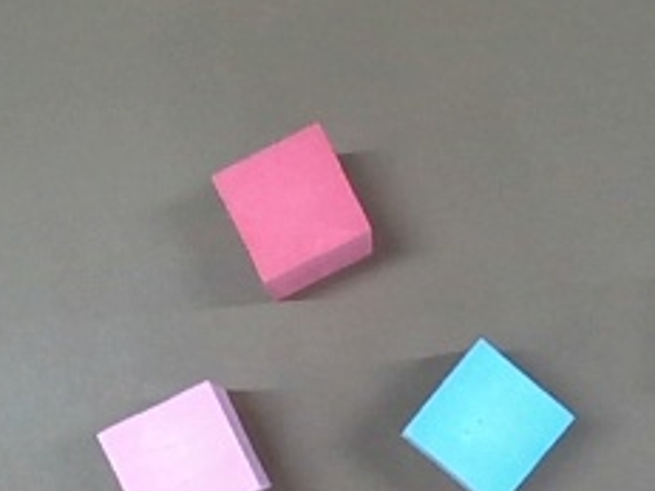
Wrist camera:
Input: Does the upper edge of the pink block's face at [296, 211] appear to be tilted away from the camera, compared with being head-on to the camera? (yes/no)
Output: yes
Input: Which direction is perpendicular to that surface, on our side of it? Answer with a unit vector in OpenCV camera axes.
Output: (-0.07, -0.16, -0.98)
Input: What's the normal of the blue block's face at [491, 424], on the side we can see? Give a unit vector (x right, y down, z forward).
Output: (-0.06, -0.19, -0.98)
